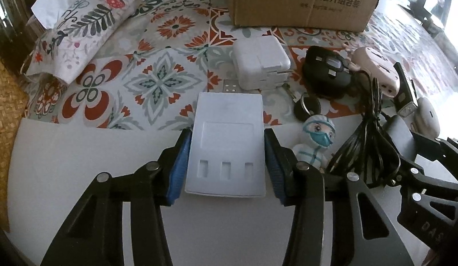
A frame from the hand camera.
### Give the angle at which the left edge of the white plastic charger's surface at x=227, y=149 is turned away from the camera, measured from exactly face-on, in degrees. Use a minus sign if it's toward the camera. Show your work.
Normal (right, down, forward): (0.03, -0.38, -0.92)
Result: -1

